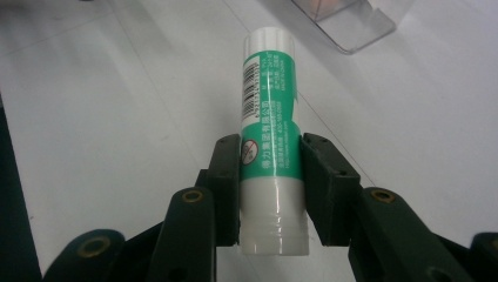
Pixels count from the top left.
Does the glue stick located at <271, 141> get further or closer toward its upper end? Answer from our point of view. Further
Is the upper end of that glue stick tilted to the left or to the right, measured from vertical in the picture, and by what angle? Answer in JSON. {"direction": "left", "degrees": 2}
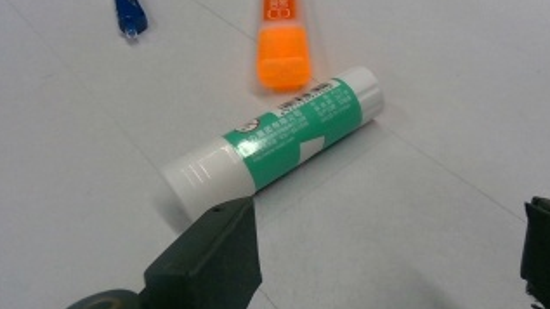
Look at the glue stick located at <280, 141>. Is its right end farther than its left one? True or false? True
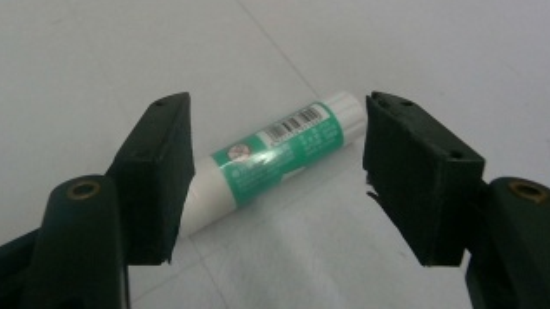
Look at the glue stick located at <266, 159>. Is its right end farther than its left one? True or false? True
